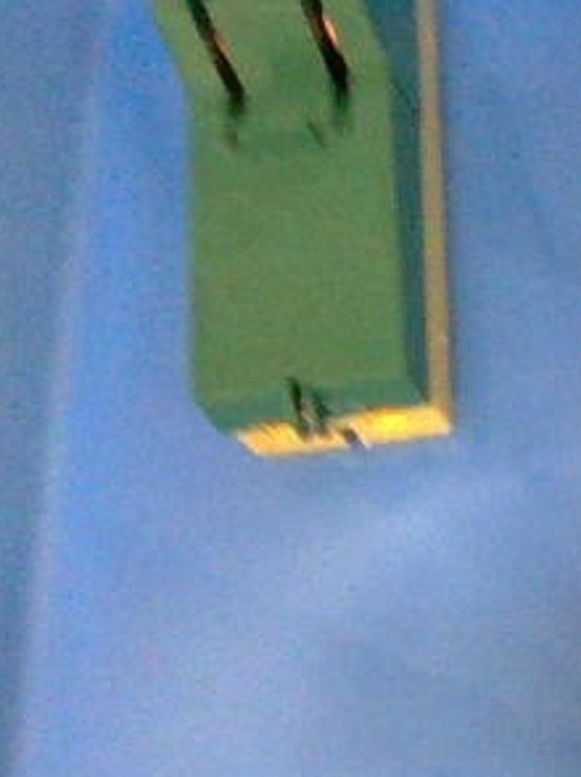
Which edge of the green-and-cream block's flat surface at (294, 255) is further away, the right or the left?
left
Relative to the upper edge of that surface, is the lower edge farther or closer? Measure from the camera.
closer
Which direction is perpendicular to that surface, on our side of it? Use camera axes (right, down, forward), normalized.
x=-0.39, y=-0.40, z=-0.83
